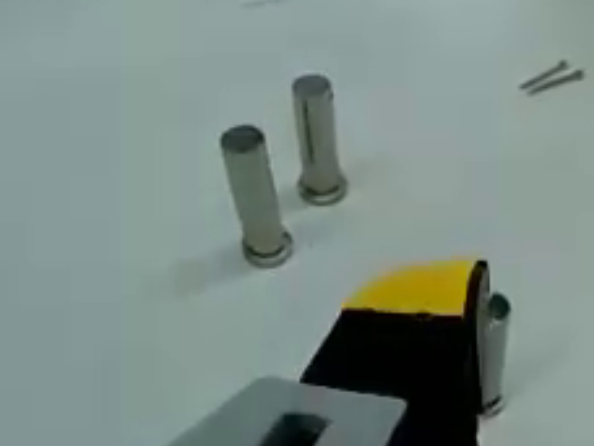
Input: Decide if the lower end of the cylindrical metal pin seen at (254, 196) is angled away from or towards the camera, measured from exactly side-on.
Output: away from the camera
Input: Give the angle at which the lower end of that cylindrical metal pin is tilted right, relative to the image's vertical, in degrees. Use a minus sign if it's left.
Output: 14
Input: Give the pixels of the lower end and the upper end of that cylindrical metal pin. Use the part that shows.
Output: (273, 266) and (239, 125)
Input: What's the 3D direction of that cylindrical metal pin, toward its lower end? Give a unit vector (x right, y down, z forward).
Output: [0.13, 0.71, 0.70]
